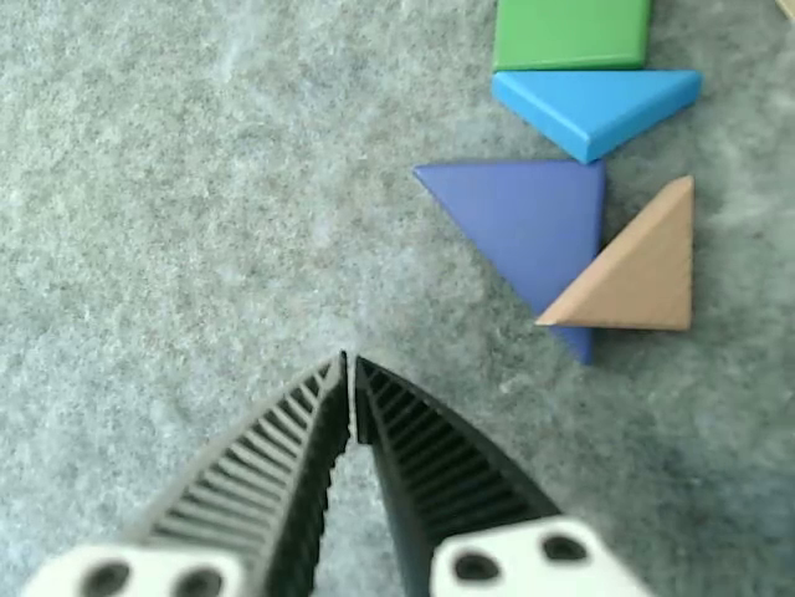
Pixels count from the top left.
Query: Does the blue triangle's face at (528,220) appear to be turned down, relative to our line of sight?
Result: no
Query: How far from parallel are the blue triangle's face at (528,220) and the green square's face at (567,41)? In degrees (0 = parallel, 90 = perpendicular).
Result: 3 degrees
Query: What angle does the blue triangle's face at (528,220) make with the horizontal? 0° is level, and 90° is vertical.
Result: 2 degrees
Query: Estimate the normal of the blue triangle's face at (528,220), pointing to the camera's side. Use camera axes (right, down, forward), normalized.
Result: [-0.26, -0.07, -0.96]
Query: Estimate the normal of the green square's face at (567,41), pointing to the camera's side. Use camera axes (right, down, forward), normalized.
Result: [-0.27, -0.02, -0.96]
